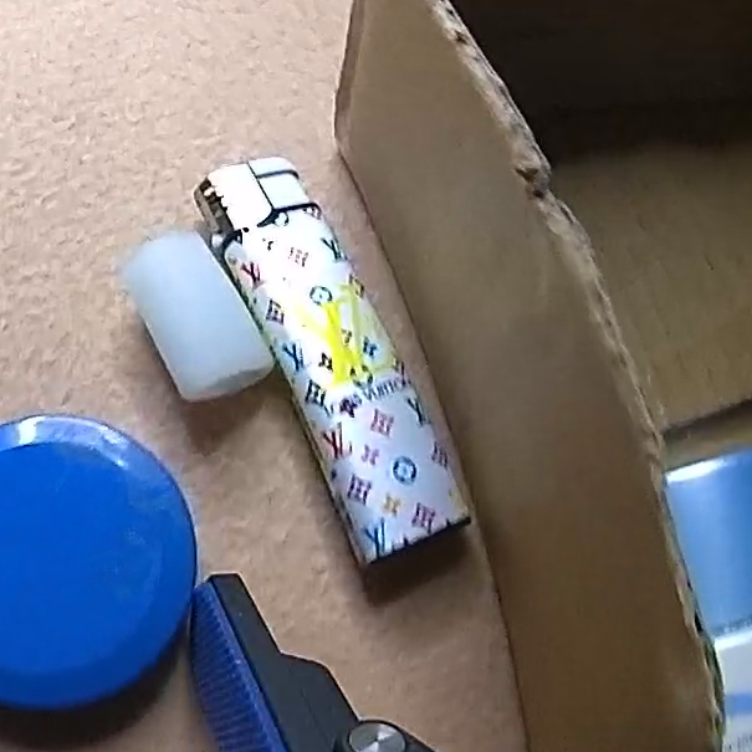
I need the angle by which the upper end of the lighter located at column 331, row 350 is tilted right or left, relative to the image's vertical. 26 degrees left
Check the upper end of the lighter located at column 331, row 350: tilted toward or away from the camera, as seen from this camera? Away
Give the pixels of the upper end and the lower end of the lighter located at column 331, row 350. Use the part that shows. column 230, row 161 and column 418, row 546
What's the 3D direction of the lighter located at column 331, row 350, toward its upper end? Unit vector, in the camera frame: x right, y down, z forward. (-0.43, -0.86, 0.26)
